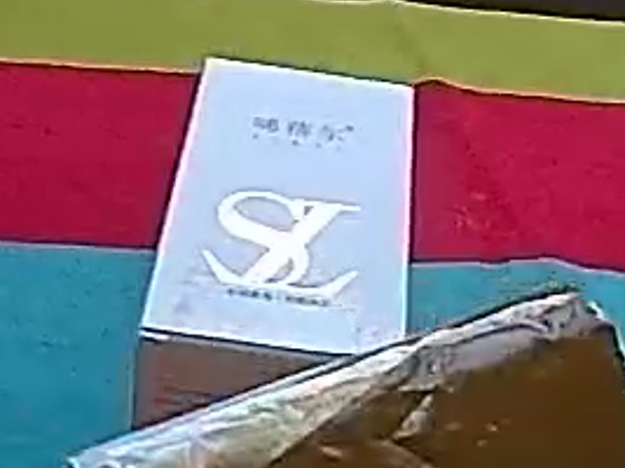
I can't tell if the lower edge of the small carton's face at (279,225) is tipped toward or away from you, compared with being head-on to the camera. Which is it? Toward.
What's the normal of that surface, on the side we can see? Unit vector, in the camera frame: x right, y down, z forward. (0.13, -0.78, -0.62)
